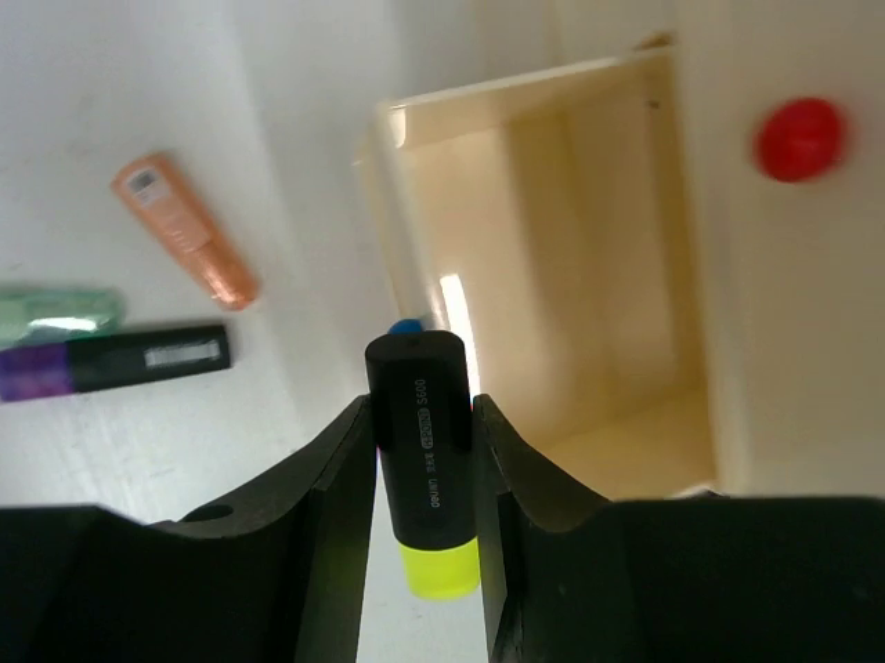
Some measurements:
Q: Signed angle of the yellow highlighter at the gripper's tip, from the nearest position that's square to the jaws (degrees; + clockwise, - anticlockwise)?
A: -4
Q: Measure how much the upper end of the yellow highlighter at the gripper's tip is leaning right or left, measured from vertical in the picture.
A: Left by 5°
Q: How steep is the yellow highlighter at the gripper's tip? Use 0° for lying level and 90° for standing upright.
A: 8°
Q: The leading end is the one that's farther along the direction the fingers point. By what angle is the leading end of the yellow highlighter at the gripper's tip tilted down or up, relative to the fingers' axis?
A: Up by 59°
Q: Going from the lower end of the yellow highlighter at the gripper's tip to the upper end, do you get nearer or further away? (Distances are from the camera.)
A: Nearer
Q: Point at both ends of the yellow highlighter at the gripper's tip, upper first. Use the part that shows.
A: (415, 331) and (440, 599)
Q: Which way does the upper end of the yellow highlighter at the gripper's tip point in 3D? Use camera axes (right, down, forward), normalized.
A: [-0.07, -0.95, -0.32]
